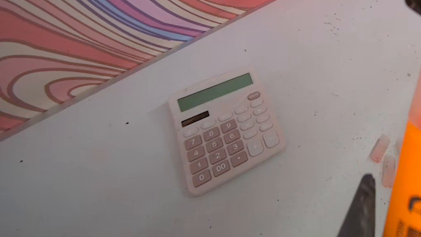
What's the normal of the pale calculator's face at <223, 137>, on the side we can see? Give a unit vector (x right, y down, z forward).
(-0.28, -0.50, -0.82)
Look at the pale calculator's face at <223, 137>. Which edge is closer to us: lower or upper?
lower
